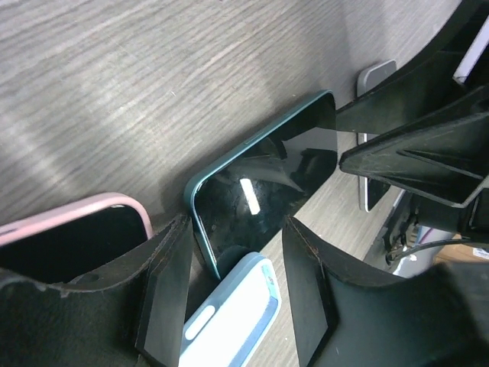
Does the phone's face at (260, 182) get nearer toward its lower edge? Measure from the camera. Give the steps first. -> Normal (right, down, forward): x=0.72, y=0.16, z=-0.68
Result: no
